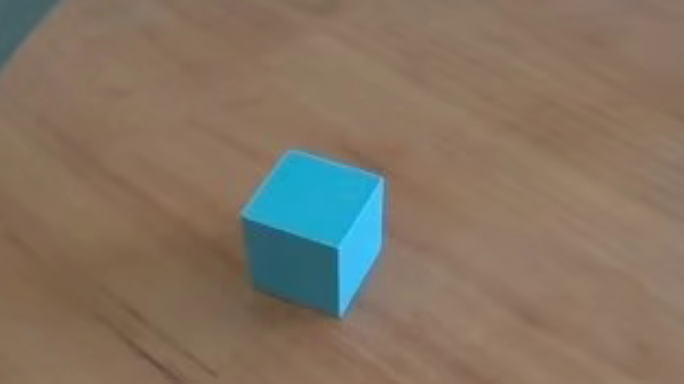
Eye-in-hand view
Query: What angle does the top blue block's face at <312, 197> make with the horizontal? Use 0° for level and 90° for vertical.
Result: 0 degrees
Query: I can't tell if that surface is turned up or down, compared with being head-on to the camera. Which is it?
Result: up
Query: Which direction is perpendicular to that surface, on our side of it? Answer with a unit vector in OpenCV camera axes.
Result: x=-0.01, y=-0.72, z=-0.69
